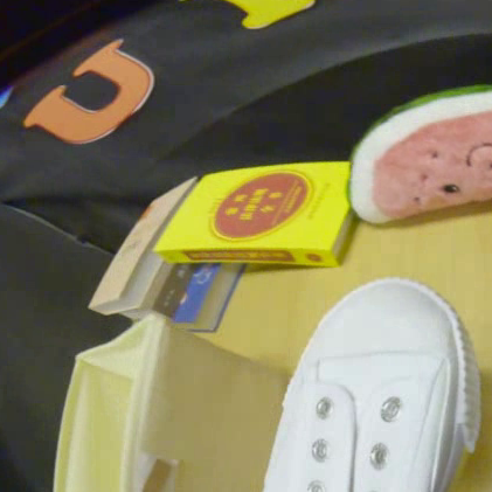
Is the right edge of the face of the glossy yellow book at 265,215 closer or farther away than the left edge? Closer
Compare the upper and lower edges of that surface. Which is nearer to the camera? Lower
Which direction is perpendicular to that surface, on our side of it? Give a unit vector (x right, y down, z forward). (-0.44, -0.56, -0.71)
